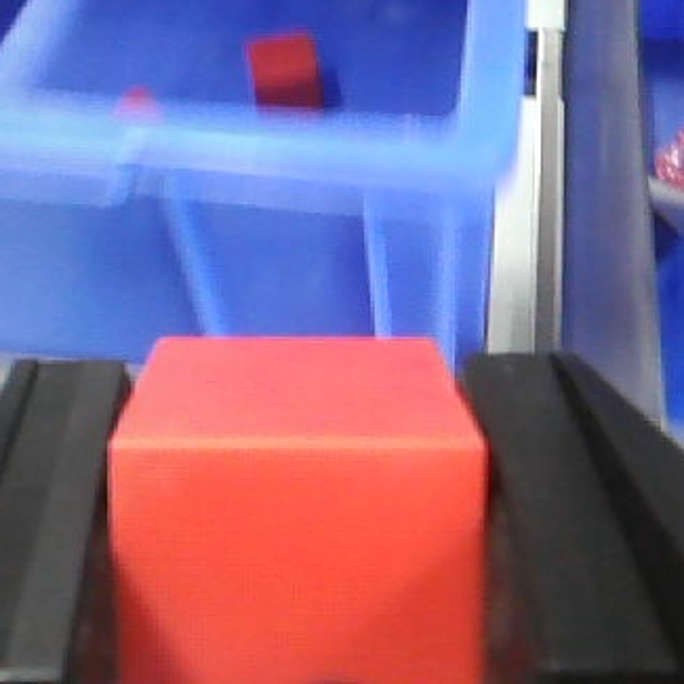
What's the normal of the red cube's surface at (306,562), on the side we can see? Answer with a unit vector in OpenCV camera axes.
(0.08, 0.43, -0.90)
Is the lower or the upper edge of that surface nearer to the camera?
Upper
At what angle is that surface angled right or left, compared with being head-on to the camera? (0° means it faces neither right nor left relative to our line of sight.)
3 deg right
